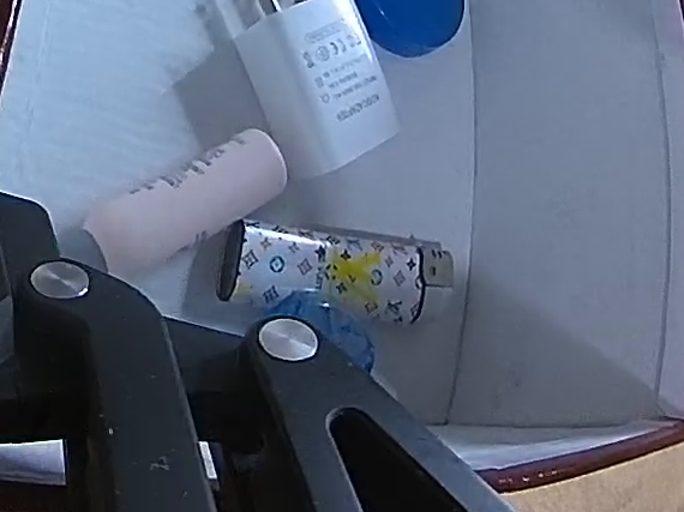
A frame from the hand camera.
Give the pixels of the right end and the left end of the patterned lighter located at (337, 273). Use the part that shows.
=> (452, 291) and (221, 250)
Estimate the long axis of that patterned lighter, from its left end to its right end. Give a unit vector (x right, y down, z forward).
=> [0.80, 0.18, 0.57]
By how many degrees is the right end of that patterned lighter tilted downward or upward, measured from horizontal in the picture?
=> Downward by 10°.
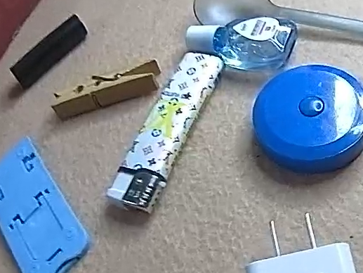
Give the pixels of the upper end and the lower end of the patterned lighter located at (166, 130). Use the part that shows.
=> (209, 52) and (127, 211)
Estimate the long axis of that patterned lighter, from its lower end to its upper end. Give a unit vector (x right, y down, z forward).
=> [0.41, -0.81, 0.41]
